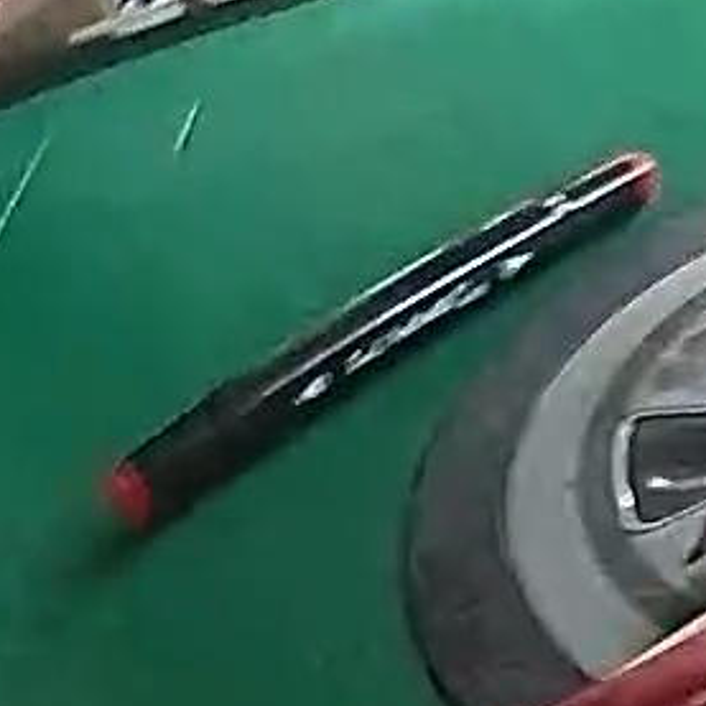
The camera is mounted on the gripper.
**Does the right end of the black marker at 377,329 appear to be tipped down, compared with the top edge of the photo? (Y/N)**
N

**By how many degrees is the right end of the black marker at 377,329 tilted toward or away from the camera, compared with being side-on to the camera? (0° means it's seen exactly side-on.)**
Away from the camera by 23 degrees.

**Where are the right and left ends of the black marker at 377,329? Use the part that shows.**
655,165 and 115,516

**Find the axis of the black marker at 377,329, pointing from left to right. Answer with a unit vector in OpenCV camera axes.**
[0.80, -0.48, 0.36]

